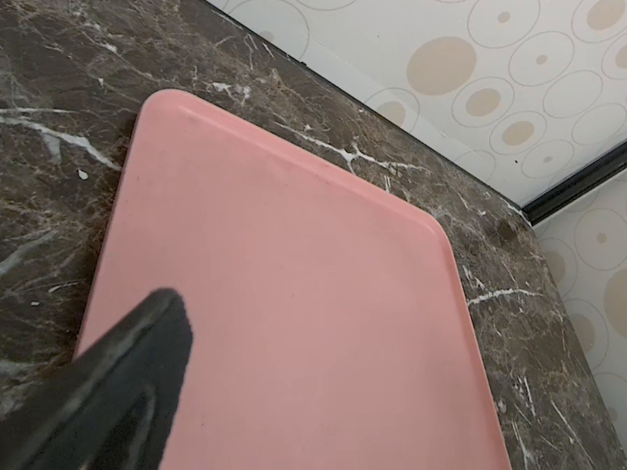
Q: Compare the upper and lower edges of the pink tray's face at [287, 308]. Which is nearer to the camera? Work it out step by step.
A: Normal (right, down, forward): x=0.66, y=-0.42, z=-0.62
Result: Lower.
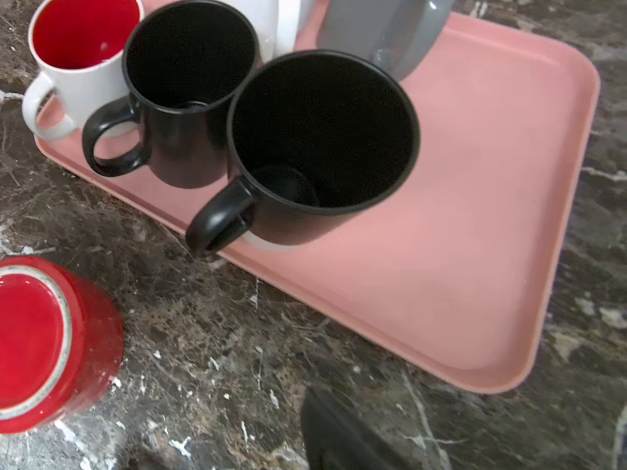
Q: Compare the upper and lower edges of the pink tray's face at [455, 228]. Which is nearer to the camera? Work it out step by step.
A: Normal (right, down, forward): x=0.29, y=-0.31, z=-0.91
Result: Lower.
